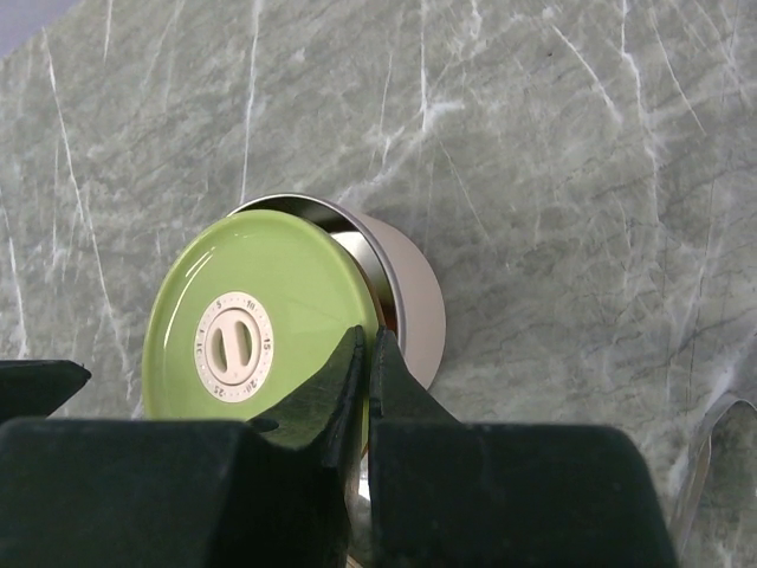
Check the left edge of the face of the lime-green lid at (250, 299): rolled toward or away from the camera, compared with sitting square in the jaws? Away from the camera
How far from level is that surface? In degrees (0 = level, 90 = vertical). 5 degrees
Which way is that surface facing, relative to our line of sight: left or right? Left
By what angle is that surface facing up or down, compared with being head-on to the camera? Up by 4 degrees
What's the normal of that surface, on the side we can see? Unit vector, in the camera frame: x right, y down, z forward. [-0.50, -0.07, -0.86]
